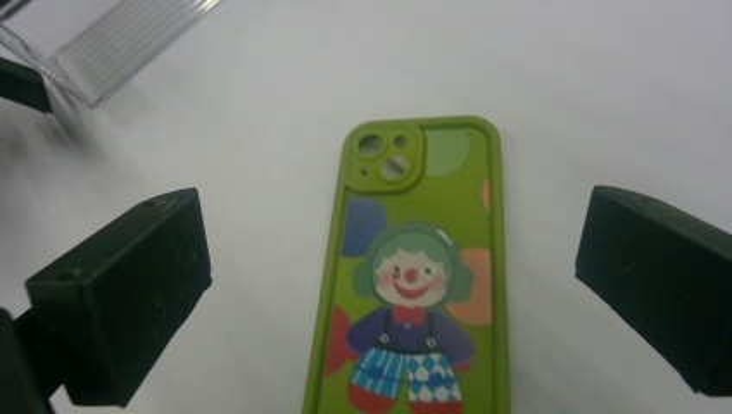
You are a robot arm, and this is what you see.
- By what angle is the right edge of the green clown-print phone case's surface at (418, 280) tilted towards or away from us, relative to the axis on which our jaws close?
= 14 degrees towards us
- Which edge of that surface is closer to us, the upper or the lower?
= the lower edge
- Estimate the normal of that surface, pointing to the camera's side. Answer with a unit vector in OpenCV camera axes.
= (-0.24, -0.41, -0.88)
